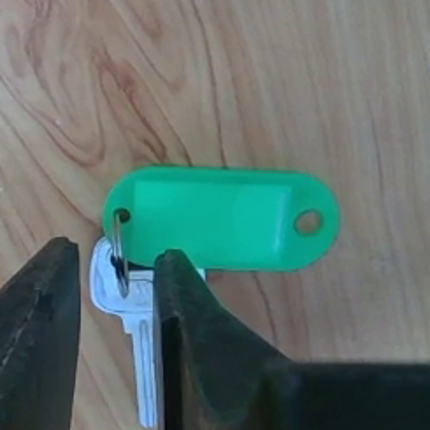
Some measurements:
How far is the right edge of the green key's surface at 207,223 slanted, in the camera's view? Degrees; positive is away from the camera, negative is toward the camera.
3
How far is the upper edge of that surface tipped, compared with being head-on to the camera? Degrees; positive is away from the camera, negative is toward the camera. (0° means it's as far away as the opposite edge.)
-26
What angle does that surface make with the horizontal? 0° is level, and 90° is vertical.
2°
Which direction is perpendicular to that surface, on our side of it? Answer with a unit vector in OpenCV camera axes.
[0.06, 0.42, -0.90]
